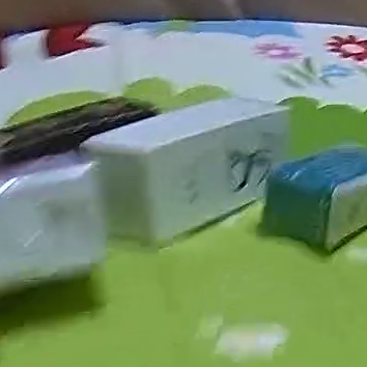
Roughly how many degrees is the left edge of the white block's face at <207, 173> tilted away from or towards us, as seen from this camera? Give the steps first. Normal (right, down, forward): x=0.70, y=0.15, z=-0.70
Result: 47 degrees towards us
